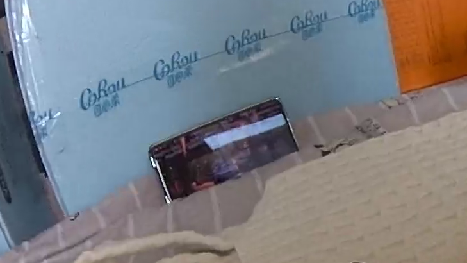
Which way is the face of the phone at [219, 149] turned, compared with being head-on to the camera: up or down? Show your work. Normal (right, down, forward): x=0.12, y=-0.27, z=-0.96
Result: Up
